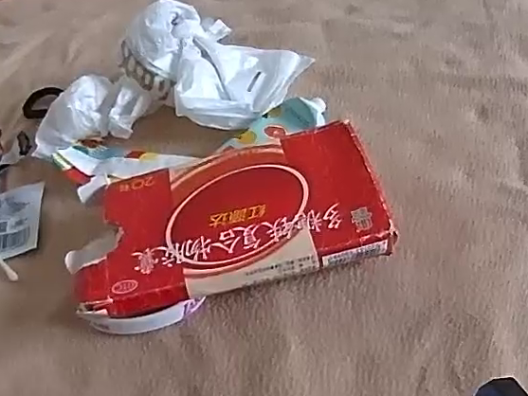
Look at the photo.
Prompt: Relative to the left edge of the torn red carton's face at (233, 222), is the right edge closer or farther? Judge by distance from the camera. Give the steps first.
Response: Normal (right, down, forward): x=-0.12, y=-0.63, z=-0.77
Result: closer

